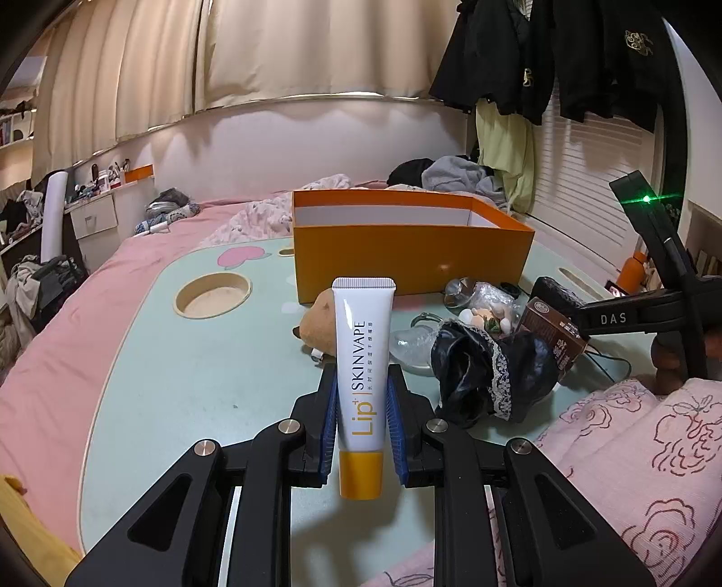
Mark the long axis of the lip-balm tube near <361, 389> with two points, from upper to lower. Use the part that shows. <360, 277> and <361, 499>
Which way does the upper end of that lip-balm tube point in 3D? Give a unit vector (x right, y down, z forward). [-0.01, -0.93, 0.36]
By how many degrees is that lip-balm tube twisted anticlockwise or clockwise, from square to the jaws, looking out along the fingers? 0°
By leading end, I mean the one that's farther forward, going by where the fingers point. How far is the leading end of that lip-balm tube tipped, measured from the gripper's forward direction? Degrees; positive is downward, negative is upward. -55
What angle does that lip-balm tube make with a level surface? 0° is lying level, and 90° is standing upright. 37°
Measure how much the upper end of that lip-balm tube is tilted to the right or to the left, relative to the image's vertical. 0°
